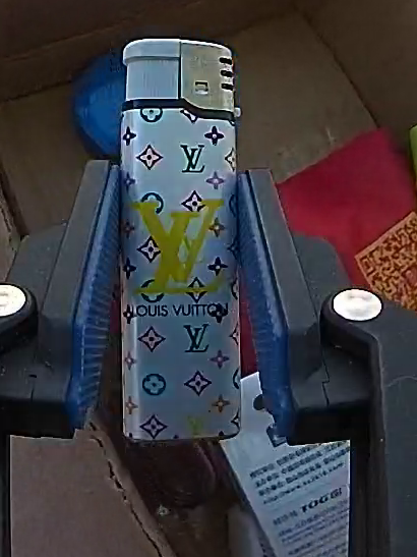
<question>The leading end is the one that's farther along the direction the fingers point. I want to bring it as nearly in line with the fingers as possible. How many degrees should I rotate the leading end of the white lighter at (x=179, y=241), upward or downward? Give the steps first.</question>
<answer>Ends: upper (x=179, y=39); lower (x=178, y=441)
Axis, lower to upper (right, down, forward): x=-0.01, y=-1.00, z=-0.02
Fingers: x=-0.05, y=-0.63, z=0.77
Result: Turn it 52° down</answer>
